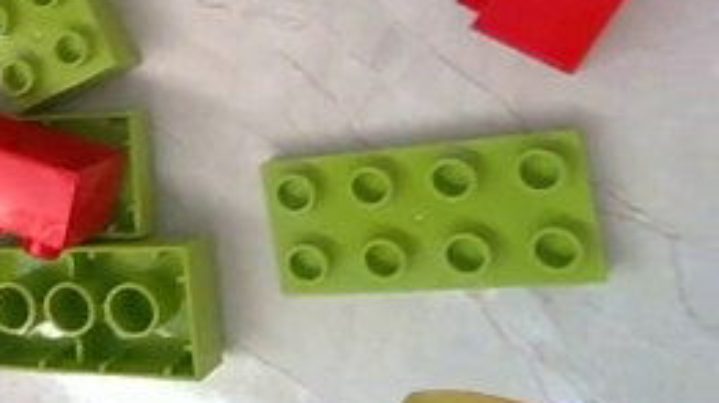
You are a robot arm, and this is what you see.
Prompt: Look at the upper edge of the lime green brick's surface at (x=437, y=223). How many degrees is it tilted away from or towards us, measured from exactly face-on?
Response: 6° towards us

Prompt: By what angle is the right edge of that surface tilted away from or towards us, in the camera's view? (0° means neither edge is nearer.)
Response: 7° towards us

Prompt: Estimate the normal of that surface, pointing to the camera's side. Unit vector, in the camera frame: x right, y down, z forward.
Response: [-0.17, 0.09, -0.98]

